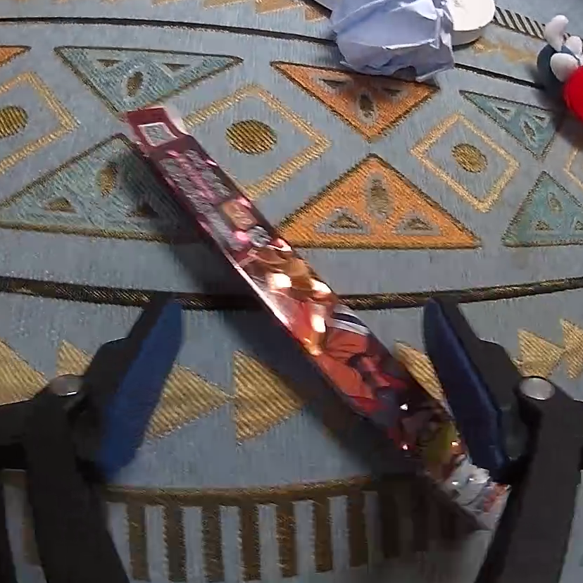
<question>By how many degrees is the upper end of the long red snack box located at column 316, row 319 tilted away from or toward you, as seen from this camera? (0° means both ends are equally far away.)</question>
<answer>7 deg away.</answer>
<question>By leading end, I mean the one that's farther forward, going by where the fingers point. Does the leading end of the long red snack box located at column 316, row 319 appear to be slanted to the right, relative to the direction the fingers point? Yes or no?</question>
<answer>No.</answer>
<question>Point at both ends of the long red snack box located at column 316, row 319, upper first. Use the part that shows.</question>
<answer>column 140, row 103 and column 505, row 517</answer>
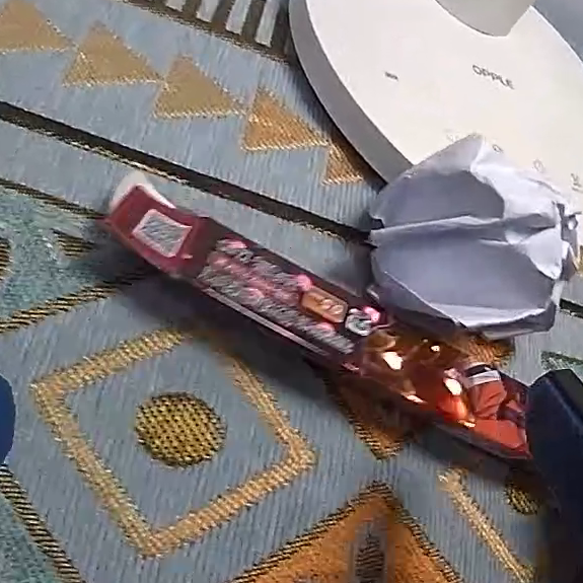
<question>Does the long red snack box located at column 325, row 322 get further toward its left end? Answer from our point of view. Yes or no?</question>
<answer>No.</answer>
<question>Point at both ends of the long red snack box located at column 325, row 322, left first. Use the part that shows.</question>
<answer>column 113, row 197 and column 540, row 438</answer>
